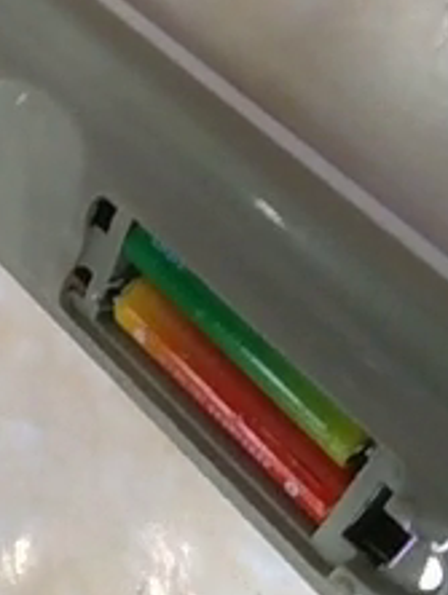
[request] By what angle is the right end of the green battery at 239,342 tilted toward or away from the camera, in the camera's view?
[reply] Toward by 22°.
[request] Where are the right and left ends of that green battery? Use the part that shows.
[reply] 357,454 and 126,235
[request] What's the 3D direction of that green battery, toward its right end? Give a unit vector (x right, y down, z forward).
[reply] [0.66, 0.64, -0.39]
